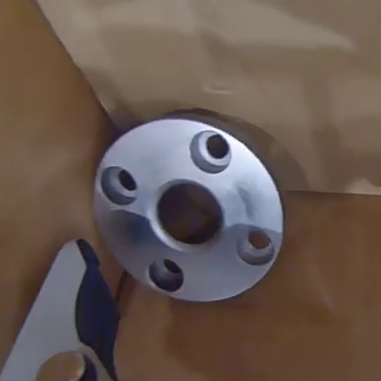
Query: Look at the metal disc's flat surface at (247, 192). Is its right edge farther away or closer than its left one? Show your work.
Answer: Normal (right, down, forward): x=-0.31, y=0.33, z=-0.89
Result: closer
